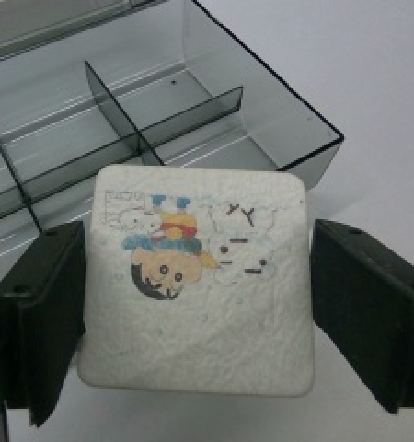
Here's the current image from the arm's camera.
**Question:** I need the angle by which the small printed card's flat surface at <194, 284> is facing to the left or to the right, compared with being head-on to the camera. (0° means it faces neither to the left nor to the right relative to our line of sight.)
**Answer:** Right by 4°.

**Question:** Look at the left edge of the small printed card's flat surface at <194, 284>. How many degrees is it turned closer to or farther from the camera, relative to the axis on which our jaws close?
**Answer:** 0°.

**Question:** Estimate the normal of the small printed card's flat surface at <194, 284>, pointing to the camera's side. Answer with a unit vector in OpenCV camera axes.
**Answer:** (0.09, -0.23, -0.97)

